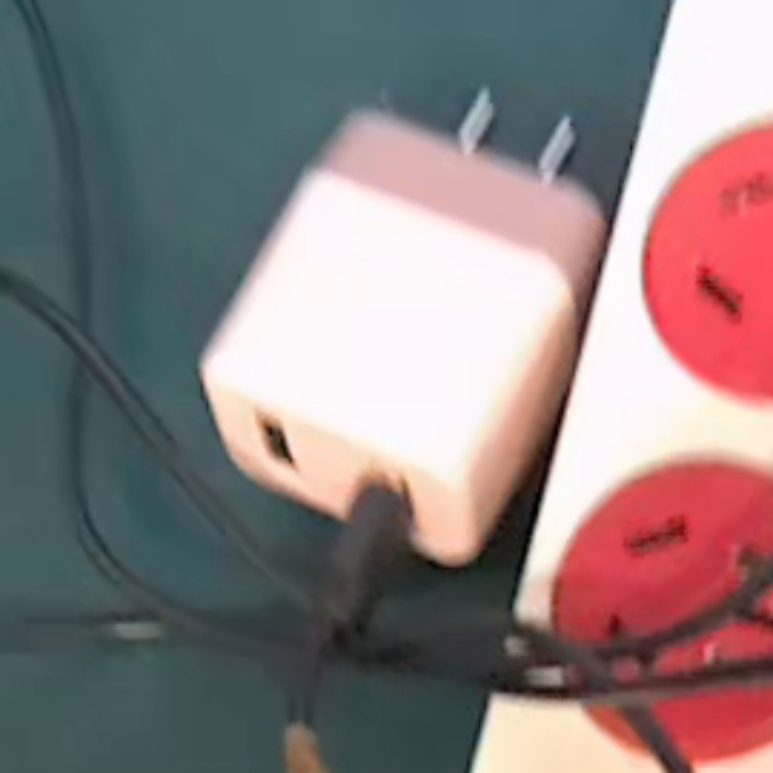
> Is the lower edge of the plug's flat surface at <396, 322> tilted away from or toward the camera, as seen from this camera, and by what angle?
28° toward.
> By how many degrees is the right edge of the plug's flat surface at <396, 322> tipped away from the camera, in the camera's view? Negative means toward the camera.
-13
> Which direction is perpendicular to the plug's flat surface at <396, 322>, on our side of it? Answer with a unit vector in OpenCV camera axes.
(-0.20, -0.43, -0.88)
